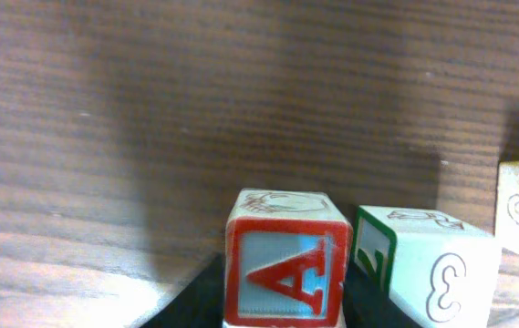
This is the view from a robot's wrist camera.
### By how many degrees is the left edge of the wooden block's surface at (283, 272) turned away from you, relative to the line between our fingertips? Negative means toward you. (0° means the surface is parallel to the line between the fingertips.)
-3

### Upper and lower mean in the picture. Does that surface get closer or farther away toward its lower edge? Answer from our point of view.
farther away

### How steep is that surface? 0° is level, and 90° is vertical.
4 degrees

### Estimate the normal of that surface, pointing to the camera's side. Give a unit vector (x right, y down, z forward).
x=-0.03, y=0.08, z=-1.00

